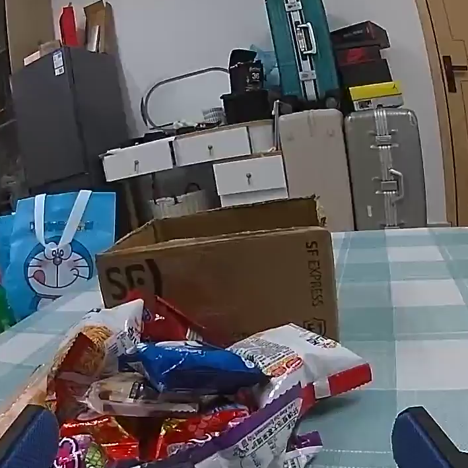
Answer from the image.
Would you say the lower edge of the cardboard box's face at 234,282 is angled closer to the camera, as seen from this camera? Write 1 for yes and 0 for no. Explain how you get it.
Normal (right, down, forward): (-0.18, 0.24, -0.95)
Result: 0

